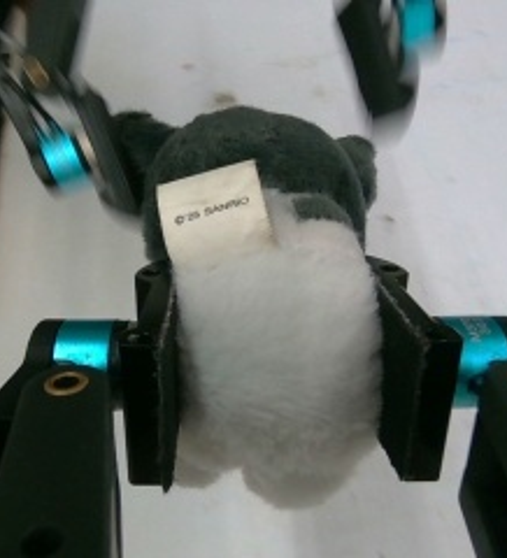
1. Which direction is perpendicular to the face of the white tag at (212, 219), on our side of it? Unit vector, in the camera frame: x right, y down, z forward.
(-0.15, -0.19, -0.97)
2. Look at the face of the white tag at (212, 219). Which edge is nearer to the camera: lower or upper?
The lower edge
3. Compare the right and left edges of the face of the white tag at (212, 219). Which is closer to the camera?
The right edge
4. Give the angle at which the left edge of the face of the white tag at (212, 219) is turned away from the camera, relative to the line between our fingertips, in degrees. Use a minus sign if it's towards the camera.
13
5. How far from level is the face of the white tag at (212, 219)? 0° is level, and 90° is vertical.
22 degrees
